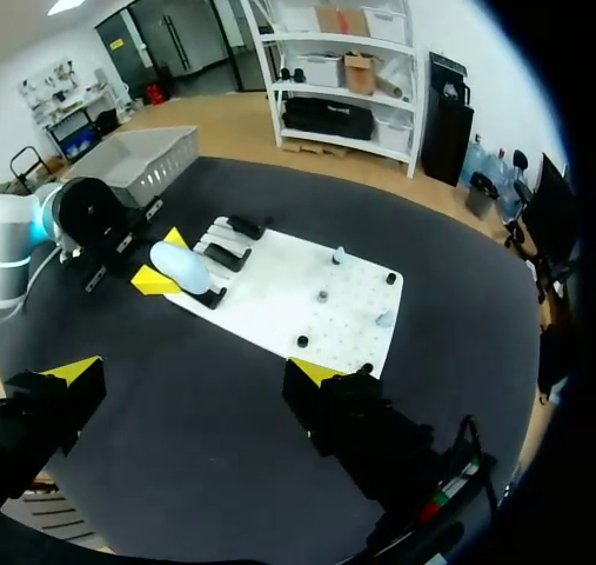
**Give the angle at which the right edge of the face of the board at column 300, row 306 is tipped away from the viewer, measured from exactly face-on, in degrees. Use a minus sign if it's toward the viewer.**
3

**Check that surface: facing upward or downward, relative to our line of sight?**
Upward

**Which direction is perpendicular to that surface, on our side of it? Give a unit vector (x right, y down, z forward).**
[0.03, -0.53, -0.85]

